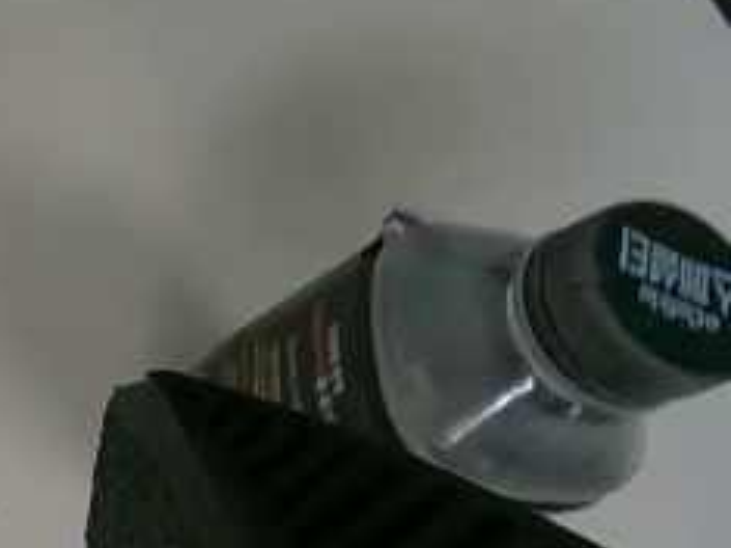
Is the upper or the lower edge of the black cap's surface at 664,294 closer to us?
The lower edge.
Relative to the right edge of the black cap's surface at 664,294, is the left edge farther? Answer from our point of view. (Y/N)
N
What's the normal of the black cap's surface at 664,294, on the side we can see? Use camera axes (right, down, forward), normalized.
x=0.55, y=-0.34, z=-0.76
